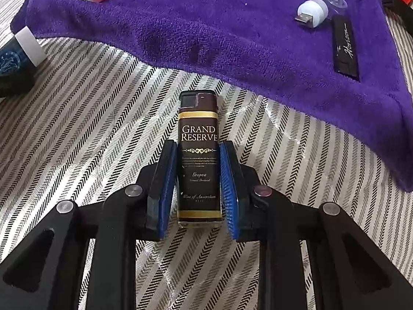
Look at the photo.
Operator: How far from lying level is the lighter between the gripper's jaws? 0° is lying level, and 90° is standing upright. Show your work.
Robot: Ends: upper (x=196, y=90); lower (x=199, y=224)
Axis, lower to upper (right, down, forward): [-0.04, -0.97, 0.23]
Up: [0.03, -0.29, -0.96]
Result: 4 degrees
